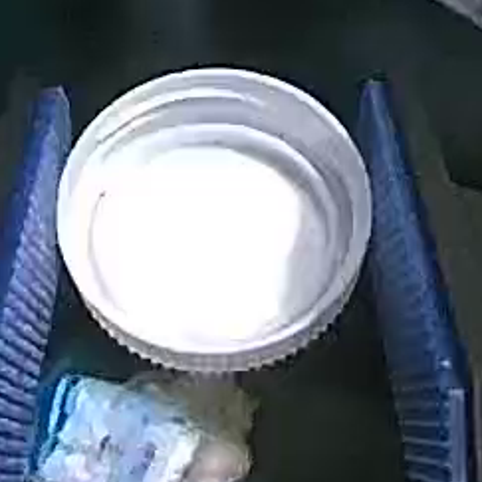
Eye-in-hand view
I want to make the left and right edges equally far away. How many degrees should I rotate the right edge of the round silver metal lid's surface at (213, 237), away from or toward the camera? Turn it away from the camera by 6°.
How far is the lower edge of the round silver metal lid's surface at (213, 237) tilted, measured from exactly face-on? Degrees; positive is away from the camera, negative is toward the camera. -14
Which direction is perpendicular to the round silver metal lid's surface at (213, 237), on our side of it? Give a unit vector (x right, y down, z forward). [-0.08, -0.23, -0.97]
